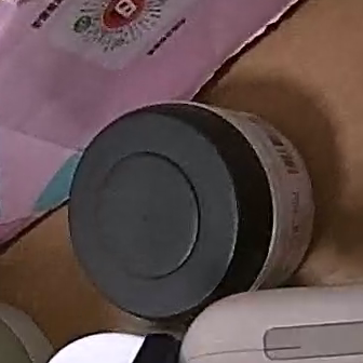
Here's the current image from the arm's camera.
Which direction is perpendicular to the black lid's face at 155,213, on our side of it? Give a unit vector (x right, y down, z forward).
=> x=-0.44, y=-0.03, z=-0.90
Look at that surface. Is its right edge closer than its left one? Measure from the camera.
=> Yes
